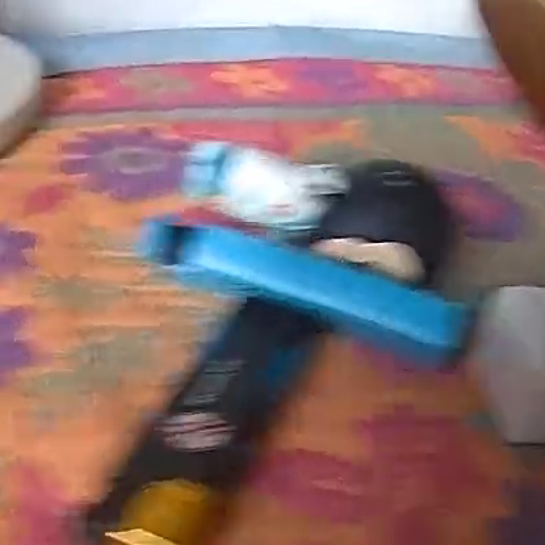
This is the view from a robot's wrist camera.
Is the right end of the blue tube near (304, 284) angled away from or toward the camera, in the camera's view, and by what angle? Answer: 12° toward the camera
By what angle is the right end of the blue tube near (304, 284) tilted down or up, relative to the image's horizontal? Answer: 18° down
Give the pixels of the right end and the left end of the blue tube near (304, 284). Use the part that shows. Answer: (466, 341) and (139, 235)
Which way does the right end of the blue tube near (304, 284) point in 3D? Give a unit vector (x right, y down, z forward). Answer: x=0.93, y=0.29, z=-0.24
